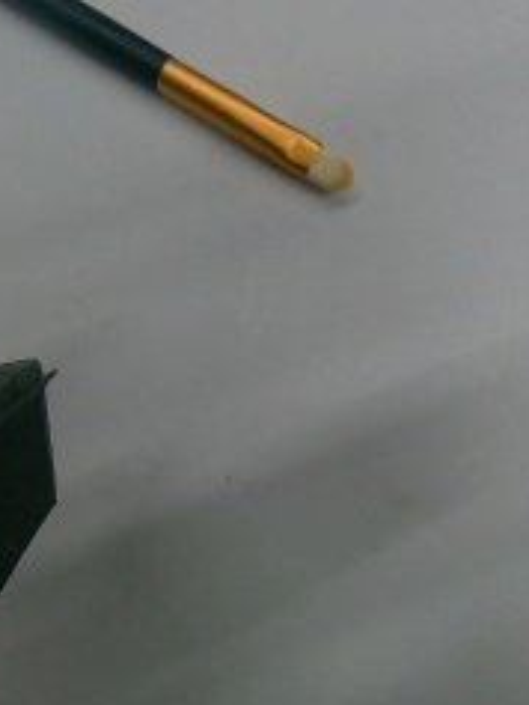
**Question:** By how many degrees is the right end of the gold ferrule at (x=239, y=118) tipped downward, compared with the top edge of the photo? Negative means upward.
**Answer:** 30

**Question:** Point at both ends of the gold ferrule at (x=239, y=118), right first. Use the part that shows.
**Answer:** (x=314, y=162) and (x=161, y=73)

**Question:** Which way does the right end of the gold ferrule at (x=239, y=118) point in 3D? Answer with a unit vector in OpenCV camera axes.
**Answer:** x=0.86, y=0.50, z=0.00

